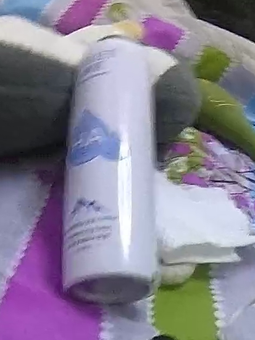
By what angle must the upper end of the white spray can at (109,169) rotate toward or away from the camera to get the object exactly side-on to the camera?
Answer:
turn it toward the camera by 37 degrees
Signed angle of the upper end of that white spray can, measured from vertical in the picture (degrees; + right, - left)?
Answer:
1
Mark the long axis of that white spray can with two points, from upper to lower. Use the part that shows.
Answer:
(116,37) and (110,303)
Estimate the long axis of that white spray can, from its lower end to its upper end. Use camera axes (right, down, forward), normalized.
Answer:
[-0.01, -0.84, 0.55]
